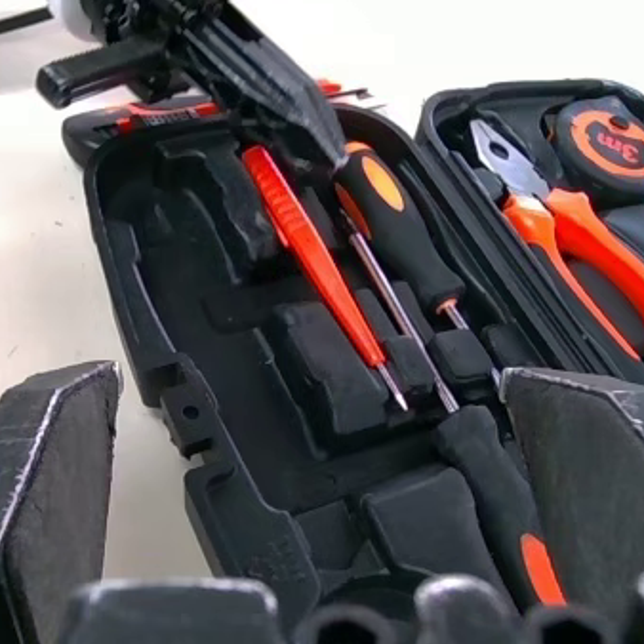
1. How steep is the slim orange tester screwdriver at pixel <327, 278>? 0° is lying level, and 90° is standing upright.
6 degrees.
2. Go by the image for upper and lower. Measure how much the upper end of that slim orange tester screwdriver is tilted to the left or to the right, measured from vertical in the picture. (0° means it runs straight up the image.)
31 degrees to the left.
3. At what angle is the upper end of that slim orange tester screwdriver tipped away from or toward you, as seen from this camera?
26 degrees away from me.
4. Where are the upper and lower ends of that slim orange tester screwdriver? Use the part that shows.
<248, 147> and <404, 407>
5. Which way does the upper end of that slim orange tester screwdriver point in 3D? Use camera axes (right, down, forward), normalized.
x=-0.47, y=-0.80, z=0.37
